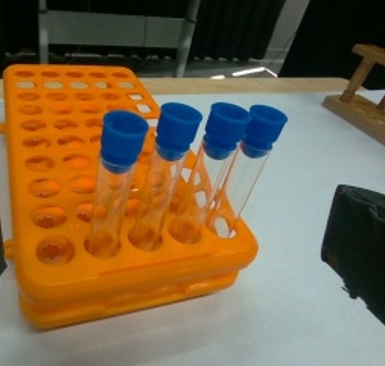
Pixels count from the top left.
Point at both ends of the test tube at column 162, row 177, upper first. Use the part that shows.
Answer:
column 184, row 104 and column 141, row 248
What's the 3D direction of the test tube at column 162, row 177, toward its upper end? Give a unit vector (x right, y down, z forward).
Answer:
x=0.28, y=-0.74, z=-0.61
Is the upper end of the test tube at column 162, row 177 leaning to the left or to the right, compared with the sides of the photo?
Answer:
right
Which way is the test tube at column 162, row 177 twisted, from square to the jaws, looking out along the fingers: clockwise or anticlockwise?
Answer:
clockwise
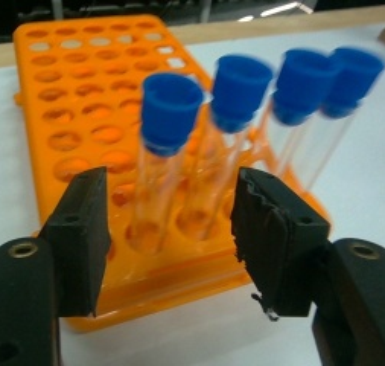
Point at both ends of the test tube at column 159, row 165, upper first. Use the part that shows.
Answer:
column 174, row 73 and column 144, row 253
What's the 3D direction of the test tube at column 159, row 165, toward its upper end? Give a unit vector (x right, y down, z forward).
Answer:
x=0.19, y=-0.64, z=-0.74
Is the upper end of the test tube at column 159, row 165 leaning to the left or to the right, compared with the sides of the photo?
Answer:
right
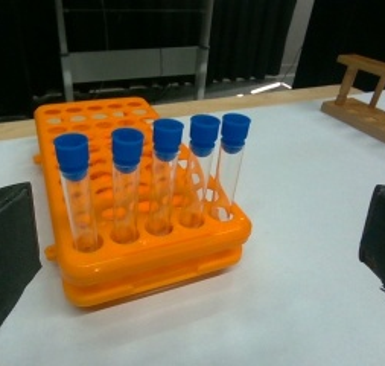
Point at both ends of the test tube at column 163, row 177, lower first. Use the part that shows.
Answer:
column 157, row 235 and column 169, row 119
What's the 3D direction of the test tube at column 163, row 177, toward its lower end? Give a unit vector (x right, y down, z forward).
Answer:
x=-0.14, y=0.80, z=0.58
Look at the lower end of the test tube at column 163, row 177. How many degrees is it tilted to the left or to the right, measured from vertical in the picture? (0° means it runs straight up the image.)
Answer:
left by 6°
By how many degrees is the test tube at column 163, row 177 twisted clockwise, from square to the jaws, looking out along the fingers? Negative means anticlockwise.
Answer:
6
